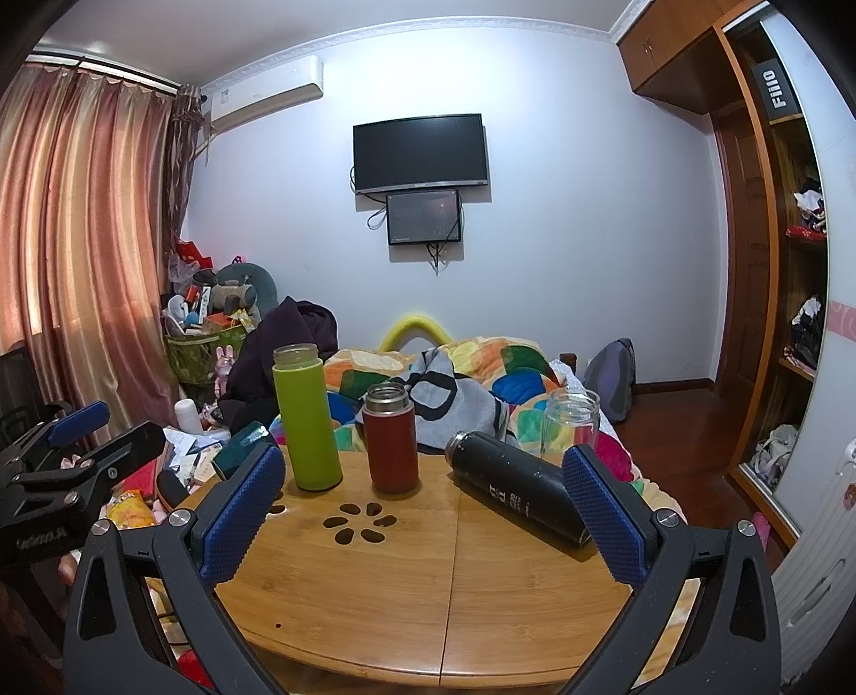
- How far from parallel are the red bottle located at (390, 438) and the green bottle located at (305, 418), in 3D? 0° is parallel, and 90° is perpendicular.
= 3°.
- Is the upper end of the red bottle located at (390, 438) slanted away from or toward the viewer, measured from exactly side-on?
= Toward the viewer.
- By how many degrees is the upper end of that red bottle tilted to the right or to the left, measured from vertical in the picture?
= To the left by 4°.
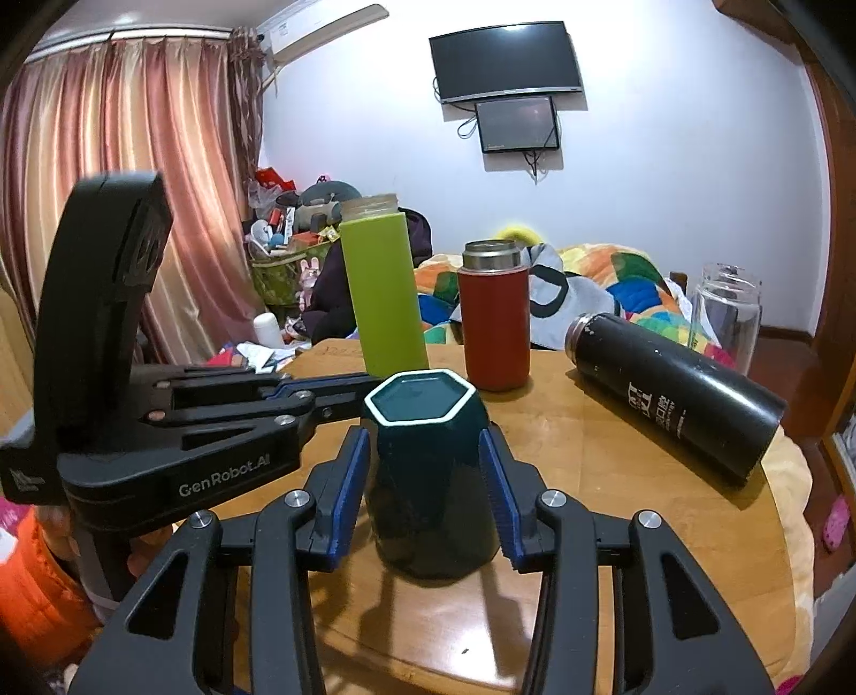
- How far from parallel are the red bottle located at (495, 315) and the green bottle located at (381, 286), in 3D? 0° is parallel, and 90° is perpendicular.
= 2°.
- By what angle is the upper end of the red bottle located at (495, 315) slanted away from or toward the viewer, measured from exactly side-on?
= Toward the viewer by 19°.
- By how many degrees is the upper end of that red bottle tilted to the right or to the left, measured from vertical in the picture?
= To the left by 3°.
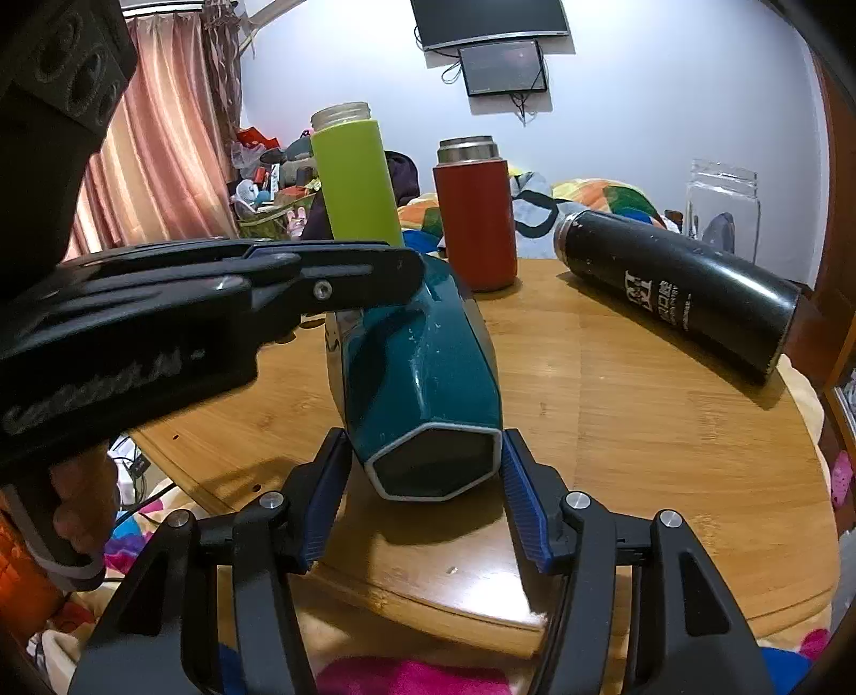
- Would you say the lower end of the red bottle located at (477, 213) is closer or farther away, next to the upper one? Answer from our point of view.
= Farther away.
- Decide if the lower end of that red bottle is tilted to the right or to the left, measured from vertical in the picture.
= To the right.
